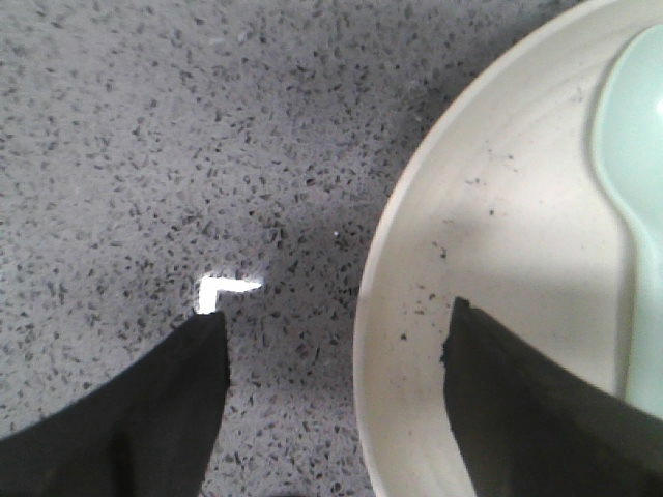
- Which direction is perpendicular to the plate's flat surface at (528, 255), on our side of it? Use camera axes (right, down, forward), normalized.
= [-0.06, 0.08, -1.00]
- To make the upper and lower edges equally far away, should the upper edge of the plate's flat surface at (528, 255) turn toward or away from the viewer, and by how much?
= turn it 5 deg away from the viewer
